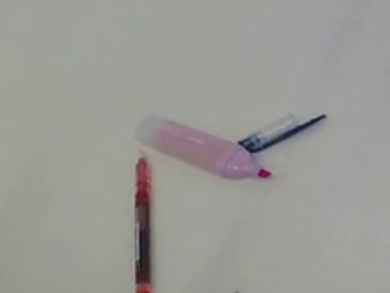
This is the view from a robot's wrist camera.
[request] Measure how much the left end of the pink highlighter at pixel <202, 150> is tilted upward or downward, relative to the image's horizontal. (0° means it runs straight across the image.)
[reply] upward by 22 degrees
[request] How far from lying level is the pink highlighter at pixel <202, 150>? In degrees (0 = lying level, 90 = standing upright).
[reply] 1 degree
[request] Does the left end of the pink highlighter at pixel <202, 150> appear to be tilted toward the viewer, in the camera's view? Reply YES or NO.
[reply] NO
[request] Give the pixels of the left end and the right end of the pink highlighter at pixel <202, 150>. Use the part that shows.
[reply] <140, 125> and <270, 177>
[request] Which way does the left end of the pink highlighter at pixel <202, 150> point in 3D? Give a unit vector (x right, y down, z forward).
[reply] (-0.76, -0.35, 0.55)
